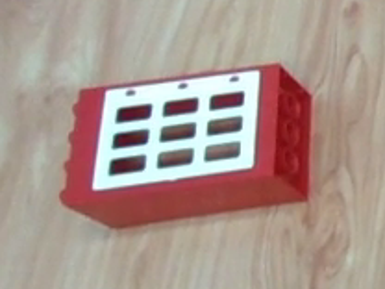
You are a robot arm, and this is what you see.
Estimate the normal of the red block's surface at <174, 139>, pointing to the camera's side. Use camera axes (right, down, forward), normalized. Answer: x=-0.54, y=-0.43, z=-0.73
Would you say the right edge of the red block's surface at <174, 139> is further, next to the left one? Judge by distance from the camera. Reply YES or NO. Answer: NO
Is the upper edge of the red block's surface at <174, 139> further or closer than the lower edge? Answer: further
